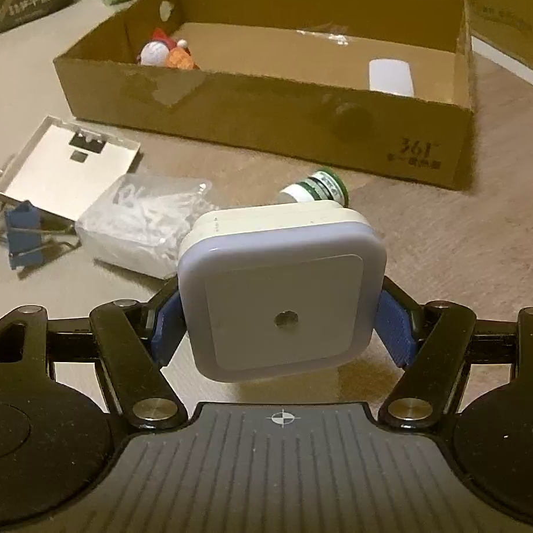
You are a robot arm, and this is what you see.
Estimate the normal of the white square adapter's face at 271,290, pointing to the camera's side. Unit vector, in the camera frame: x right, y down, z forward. [0.13, 0.61, -0.78]
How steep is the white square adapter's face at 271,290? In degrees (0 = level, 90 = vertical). 73°
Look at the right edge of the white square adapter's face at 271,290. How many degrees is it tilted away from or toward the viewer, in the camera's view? away from the viewer by 10°
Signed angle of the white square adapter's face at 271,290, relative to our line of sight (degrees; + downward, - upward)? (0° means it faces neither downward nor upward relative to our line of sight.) 41
